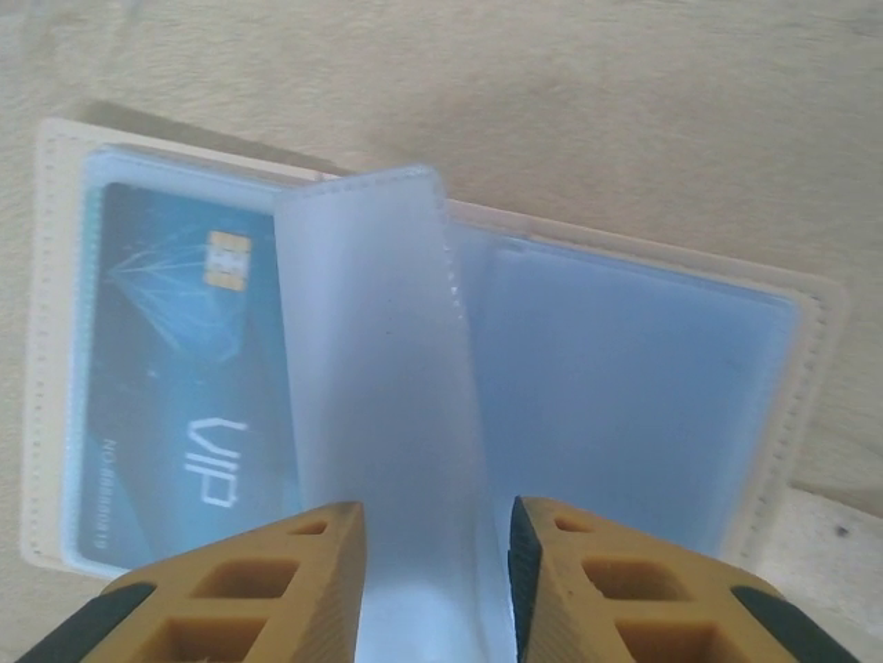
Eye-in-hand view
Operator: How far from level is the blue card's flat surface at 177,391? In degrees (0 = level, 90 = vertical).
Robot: 3°
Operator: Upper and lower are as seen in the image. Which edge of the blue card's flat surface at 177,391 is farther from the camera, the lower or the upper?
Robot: Lower
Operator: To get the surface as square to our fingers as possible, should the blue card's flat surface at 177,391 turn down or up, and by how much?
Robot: Turn it down by 17°
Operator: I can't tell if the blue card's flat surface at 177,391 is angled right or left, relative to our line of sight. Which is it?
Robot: Left
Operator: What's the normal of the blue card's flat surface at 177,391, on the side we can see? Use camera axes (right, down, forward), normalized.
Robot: x=-0.15, y=0.17, z=-0.97
